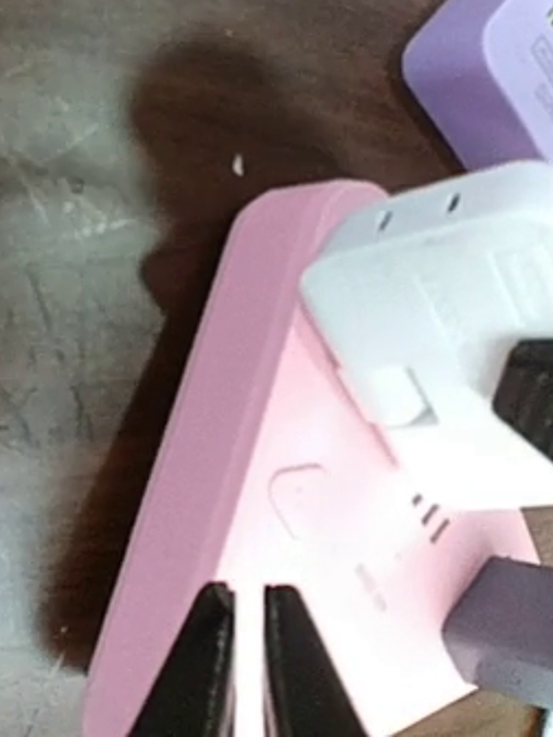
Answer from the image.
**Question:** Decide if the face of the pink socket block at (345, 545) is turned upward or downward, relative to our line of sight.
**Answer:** downward

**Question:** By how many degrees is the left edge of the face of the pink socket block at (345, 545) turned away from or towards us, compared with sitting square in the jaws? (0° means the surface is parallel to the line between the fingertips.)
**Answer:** towards us by 34°

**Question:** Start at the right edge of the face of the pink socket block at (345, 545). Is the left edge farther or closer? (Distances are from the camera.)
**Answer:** closer

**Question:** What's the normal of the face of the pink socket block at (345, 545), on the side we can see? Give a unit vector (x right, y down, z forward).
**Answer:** [0.59, 0.11, -0.80]

